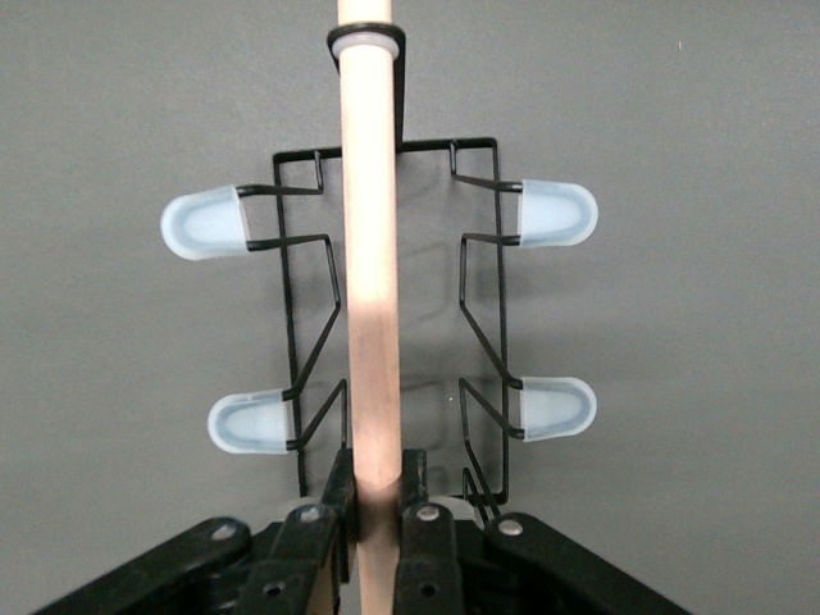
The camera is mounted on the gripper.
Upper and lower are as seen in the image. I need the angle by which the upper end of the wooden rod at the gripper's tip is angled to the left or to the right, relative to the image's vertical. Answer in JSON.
{"direction": "left", "degrees": 1}
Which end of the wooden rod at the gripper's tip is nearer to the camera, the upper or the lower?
Upper.
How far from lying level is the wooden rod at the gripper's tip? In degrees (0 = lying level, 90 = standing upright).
0 deg.
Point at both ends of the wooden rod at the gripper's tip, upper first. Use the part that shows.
(x=367, y=45) and (x=379, y=614)
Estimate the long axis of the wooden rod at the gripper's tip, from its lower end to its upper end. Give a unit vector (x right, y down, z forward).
x=-0.01, y=-0.99, z=-0.12
